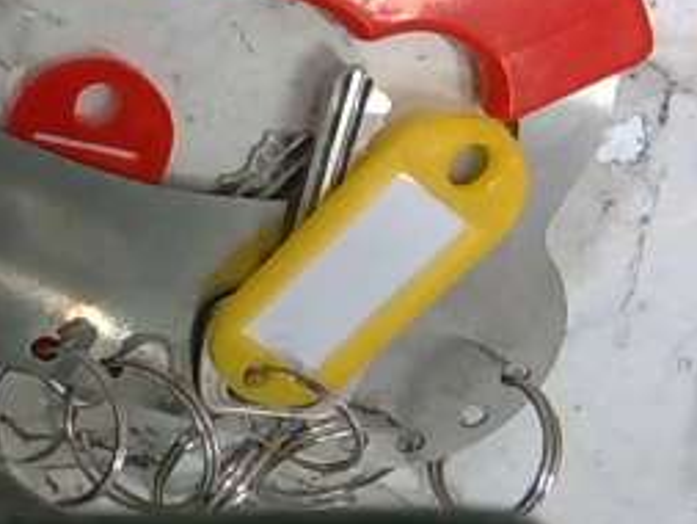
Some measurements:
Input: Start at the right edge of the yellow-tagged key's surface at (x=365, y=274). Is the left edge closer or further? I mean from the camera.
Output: closer
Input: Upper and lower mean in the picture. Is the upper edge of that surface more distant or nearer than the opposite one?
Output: nearer
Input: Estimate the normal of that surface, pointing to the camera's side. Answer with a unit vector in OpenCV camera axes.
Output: x=0.34, y=0.46, z=-0.82
